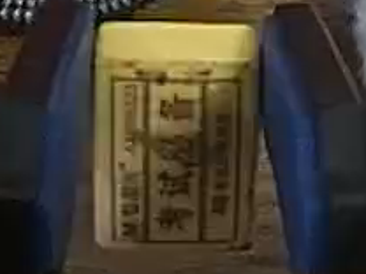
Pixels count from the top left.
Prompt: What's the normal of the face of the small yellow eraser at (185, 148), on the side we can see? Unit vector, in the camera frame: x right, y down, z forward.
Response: (-0.05, 0.26, -0.97)

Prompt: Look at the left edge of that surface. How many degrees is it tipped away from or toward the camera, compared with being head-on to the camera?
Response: Away by 3°.

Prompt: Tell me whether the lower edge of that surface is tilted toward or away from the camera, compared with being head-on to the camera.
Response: Away.

